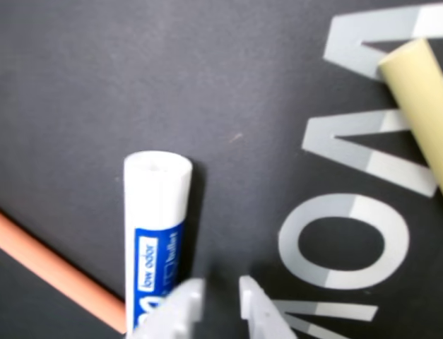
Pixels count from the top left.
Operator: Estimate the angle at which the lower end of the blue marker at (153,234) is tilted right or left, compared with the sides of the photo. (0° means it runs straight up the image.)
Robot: 4° left
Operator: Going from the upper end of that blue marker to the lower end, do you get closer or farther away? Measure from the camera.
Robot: Farther away
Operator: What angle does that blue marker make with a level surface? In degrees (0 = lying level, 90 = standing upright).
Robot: 2°
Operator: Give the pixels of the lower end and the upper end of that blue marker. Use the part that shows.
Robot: (146,332) and (159,151)
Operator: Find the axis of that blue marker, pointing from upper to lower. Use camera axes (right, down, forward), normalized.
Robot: [-0.16, 0.93, 0.34]
